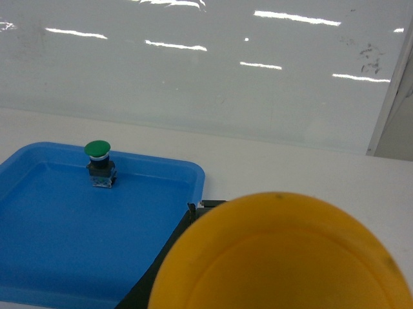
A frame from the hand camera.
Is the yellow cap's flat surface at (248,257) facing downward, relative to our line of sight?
no
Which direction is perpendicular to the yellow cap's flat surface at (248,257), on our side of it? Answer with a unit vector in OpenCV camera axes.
(-0.10, -0.64, -0.76)
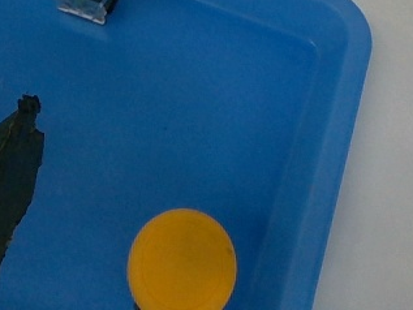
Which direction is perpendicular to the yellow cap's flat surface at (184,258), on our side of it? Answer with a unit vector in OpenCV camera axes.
(0.08, -0.28, -0.96)
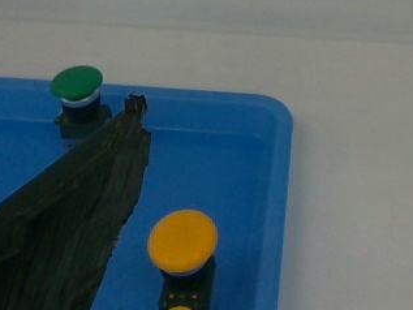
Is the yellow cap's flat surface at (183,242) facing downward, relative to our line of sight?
no
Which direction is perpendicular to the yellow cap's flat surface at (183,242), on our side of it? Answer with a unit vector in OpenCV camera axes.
(-0.07, -0.64, -0.77)
